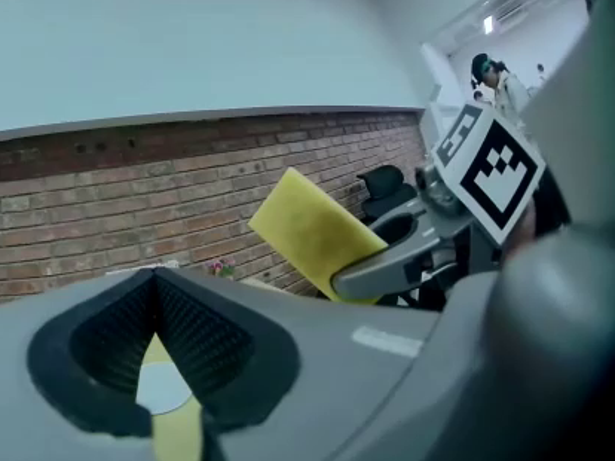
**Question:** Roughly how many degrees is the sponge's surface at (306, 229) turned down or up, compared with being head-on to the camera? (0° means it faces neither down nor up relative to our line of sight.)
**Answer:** Down by 7 deg

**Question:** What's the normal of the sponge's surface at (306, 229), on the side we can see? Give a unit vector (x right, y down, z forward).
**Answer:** x=0.07, y=0.12, z=-0.99

